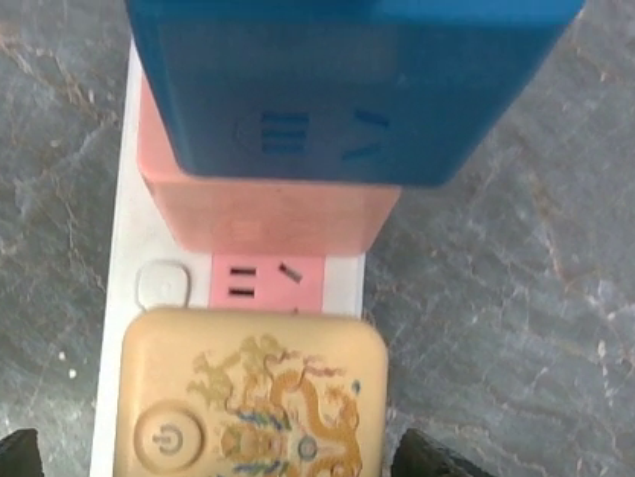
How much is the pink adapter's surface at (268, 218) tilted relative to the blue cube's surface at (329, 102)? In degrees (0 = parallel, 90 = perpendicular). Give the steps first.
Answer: Normal (right, down, forward): (-0.02, 0.96, -0.29)
Other normal: (-0.02, 0.94, -0.33)
Result: 2 degrees
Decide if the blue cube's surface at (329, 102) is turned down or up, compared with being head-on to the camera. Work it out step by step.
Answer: Normal (right, down, forward): (-0.02, 0.94, -0.33)
Result: Down
